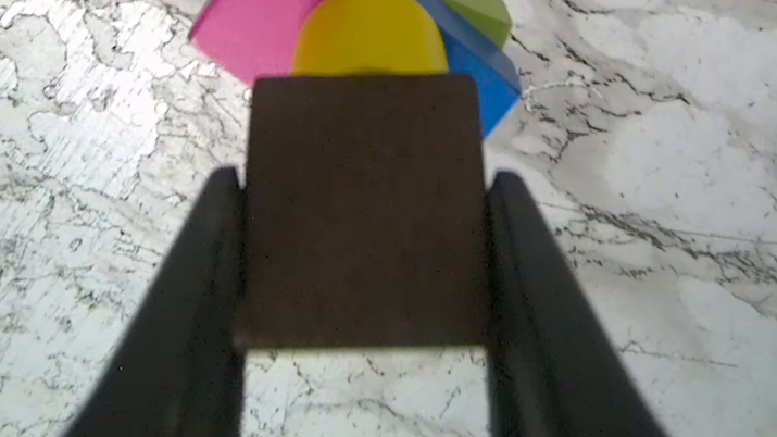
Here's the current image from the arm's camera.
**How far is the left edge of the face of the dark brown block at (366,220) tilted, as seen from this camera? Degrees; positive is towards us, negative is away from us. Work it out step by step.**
Normal (right, down, forward): [-0.02, -0.07, -1.00]
Result: -3

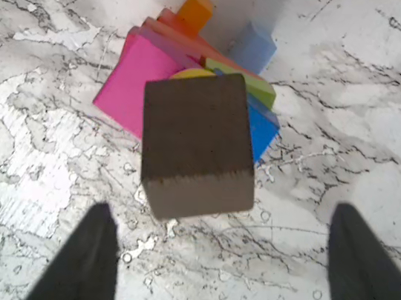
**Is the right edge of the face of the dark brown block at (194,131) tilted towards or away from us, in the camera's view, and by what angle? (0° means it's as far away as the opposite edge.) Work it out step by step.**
Normal (right, down, forward): [-0.08, -0.33, -0.94]
Result: towards us by 6 degrees

